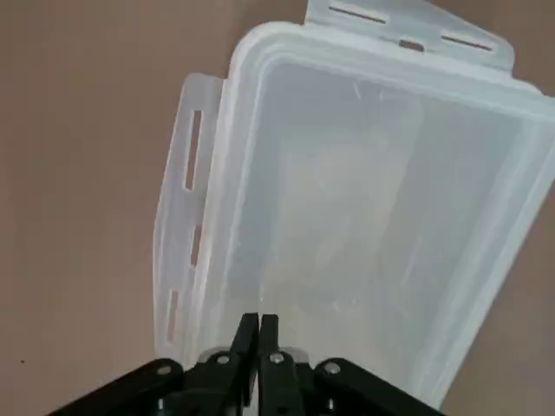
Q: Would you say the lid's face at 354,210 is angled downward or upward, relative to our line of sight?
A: Downward.
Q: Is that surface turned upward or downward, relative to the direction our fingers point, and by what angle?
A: Downward by 11°.
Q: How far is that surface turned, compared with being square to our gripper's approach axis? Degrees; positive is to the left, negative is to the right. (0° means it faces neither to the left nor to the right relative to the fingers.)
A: 1
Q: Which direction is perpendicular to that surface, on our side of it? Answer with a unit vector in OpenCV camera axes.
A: (-0.02, 0.29, -0.96)
